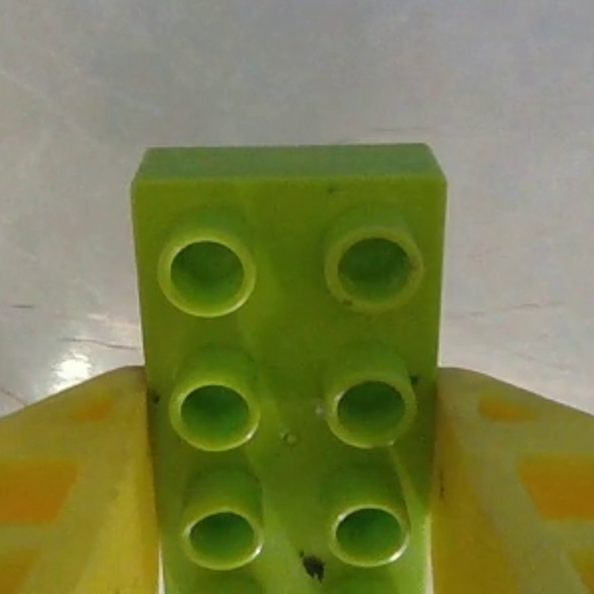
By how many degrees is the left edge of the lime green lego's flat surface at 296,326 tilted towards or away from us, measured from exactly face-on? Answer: 2 deg towards us
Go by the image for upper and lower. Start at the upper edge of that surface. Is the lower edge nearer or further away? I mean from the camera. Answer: Further away
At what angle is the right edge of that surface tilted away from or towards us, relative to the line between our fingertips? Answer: 1 deg away from us
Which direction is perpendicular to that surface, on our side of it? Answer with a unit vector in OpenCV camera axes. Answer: x=0.03, y=0.42, z=-0.91
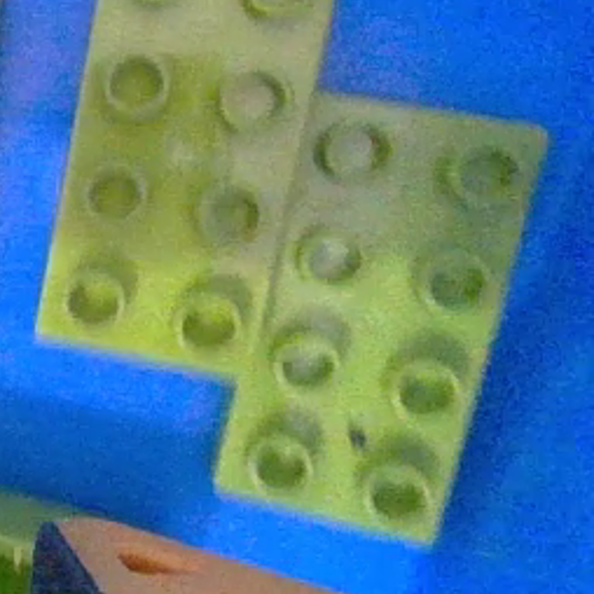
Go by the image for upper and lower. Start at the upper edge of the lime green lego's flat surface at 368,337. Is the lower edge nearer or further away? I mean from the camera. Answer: Further away
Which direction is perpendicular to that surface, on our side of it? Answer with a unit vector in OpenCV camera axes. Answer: x=0.14, y=0.15, z=-0.98
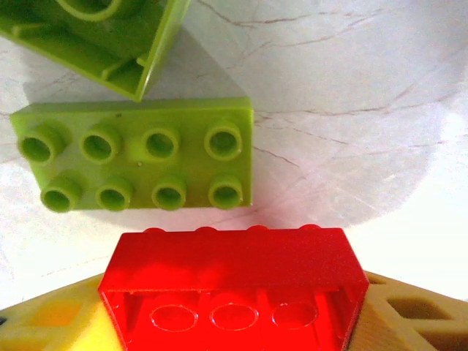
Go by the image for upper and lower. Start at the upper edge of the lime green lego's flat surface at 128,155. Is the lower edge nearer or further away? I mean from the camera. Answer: Further away
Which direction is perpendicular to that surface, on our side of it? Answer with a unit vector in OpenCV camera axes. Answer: x=0.00, y=0.47, z=-0.88
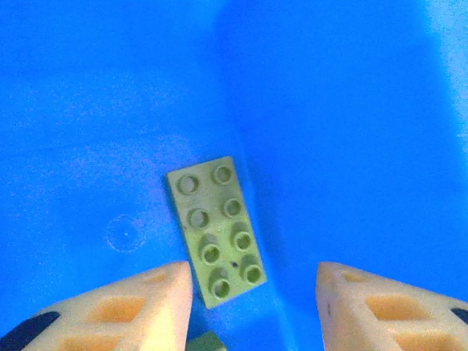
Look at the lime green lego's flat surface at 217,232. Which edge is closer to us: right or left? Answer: The left edge
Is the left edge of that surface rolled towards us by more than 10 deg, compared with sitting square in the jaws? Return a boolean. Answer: True
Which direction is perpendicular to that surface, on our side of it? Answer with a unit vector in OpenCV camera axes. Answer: x=0.35, y=-0.07, z=-0.93
